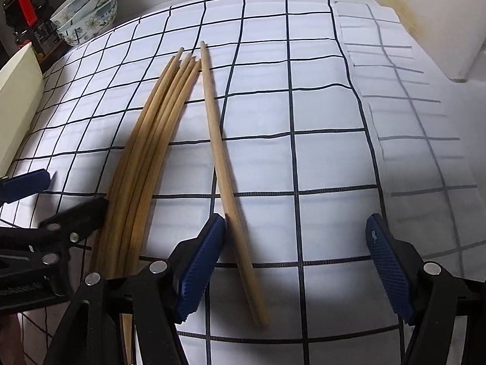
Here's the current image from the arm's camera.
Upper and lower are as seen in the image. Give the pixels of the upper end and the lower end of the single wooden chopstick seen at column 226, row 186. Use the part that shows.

column 204, row 42 and column 265, row 326

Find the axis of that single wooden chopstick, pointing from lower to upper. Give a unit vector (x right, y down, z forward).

[-0.22, -0.85, 0.48]

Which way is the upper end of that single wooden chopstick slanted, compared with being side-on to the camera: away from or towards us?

away

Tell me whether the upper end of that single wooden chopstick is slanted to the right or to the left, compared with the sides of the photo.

left

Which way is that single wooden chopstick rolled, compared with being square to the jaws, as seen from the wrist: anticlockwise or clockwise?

anticlockwise

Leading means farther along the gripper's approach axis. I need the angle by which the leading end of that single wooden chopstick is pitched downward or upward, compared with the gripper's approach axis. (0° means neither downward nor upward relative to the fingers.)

44° up

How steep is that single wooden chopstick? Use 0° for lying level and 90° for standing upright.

0°

